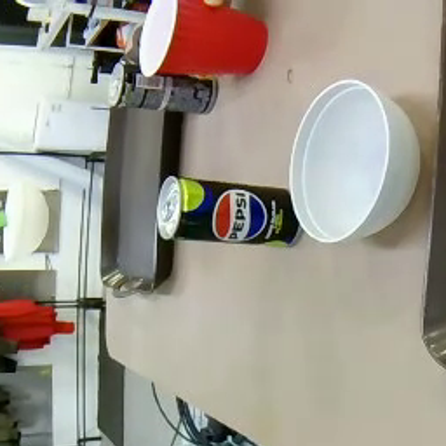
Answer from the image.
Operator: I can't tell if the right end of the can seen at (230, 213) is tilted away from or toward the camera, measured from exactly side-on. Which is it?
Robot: Away from the camera
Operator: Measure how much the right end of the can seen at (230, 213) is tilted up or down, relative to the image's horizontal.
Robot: 6° down
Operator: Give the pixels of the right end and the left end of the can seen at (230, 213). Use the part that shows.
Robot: (302, 221) and (158, 207)
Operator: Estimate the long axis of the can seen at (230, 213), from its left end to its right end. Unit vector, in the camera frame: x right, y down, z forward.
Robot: x=0.92, y=0.09, z=0.38
